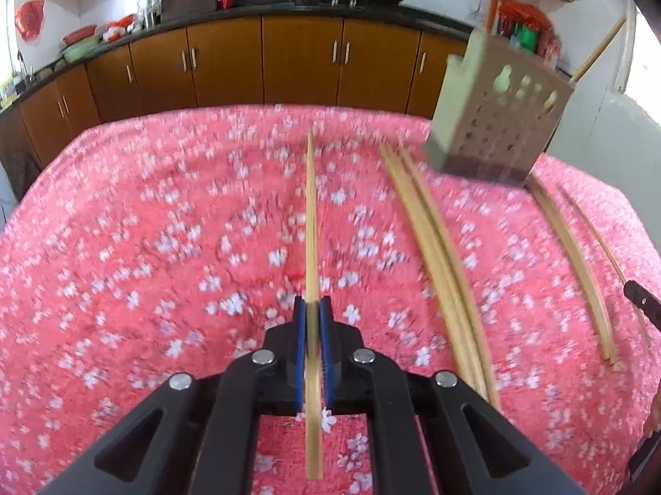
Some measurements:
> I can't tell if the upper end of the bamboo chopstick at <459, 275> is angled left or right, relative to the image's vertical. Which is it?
Left.
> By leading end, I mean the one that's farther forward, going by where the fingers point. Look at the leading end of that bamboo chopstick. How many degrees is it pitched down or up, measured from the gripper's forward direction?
Up by 35°.
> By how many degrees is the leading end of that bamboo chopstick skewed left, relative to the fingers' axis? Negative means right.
2
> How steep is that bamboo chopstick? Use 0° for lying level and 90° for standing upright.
1°.
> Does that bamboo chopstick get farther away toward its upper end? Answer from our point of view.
Yes.
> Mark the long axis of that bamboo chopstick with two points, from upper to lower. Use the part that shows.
<399, 147> and <495, 410>
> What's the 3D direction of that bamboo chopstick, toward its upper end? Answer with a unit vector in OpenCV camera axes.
x=-0.08, y=-0.78, z=0.62
